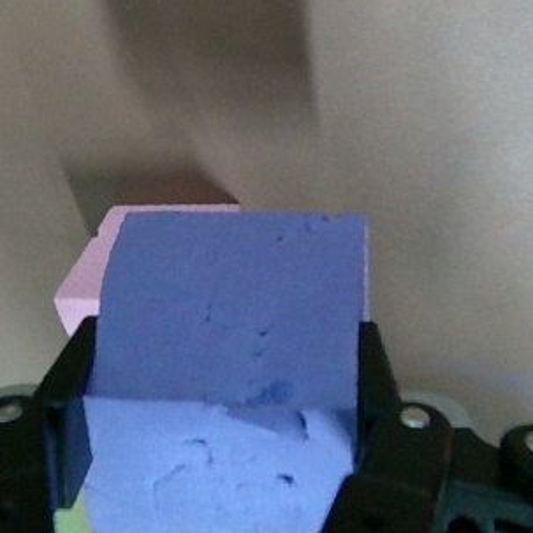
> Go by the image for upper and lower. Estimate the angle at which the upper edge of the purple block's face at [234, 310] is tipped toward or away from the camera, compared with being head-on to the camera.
Away from the camera by 43°
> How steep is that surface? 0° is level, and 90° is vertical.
87°
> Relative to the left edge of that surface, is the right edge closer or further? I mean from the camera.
Closer
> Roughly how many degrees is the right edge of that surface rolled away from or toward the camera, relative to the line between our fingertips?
Toward the camera by 3°
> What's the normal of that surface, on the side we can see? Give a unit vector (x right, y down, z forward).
(-0.08, -0.72, -0.69)
